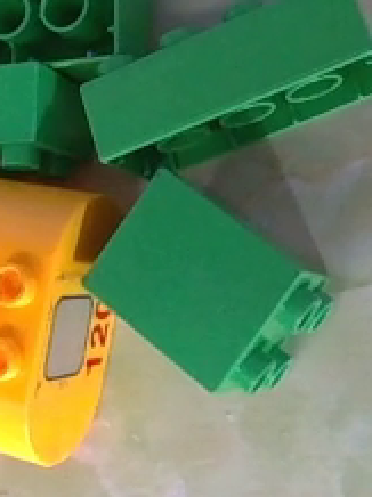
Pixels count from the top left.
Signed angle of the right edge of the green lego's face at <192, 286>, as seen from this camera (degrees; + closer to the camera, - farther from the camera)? 18
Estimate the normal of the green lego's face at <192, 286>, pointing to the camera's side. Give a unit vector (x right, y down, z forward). (-0.32, -0.08, -0.95)
